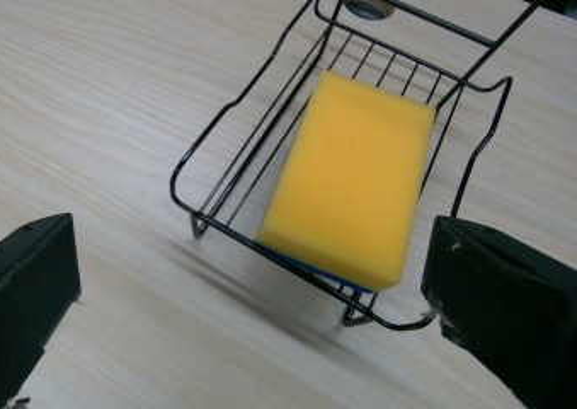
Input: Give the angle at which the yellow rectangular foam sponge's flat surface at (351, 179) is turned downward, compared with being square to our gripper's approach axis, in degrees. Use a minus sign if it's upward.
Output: -41
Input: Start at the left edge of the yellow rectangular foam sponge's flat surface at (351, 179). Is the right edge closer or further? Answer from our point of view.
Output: Further
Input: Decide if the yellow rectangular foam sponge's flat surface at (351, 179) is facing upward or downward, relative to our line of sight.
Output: Upward
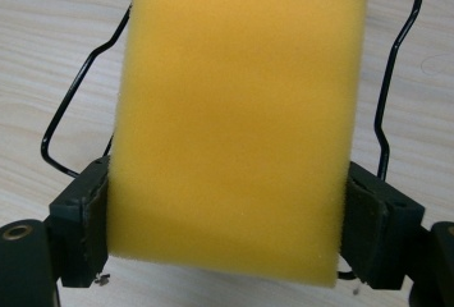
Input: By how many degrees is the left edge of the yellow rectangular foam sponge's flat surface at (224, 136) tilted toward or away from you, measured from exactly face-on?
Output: Toward me by 4°
